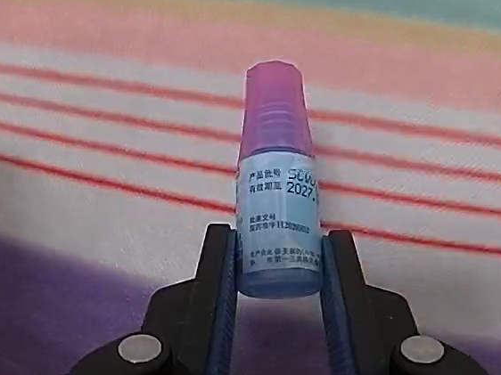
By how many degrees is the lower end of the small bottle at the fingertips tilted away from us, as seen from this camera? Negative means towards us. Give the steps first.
Ends: lower (280, 296); upper (273, 61)
Axis, upper to lower (right, down, forward): [0.00, 0.86, -0.52]
Result: -33

